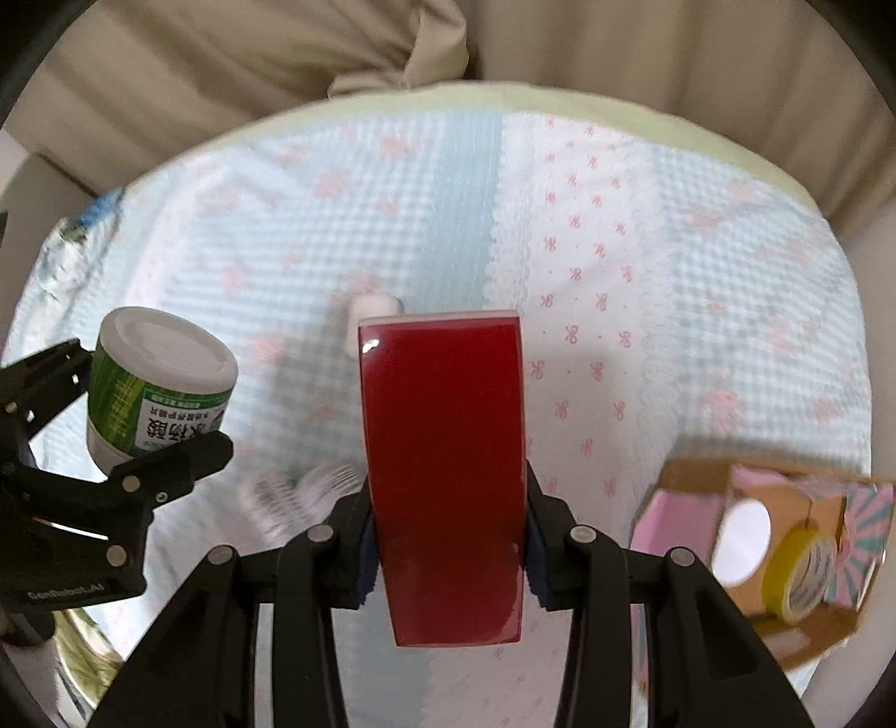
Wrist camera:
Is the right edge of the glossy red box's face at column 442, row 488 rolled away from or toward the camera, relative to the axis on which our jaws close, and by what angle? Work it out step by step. Normal (right, down, forward): x=-0.05, y=-0.03, z=-1.00
Line between the fingertips: x=1.00, y=0.00, z=0.00
Result: 3° toward
